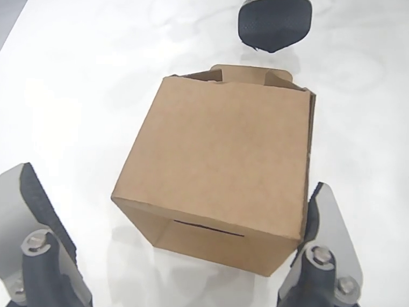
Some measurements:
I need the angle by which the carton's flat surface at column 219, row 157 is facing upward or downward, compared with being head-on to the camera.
upward by 31°
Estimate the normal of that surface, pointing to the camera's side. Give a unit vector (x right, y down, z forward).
(-0.07, -0.53, -0.85)
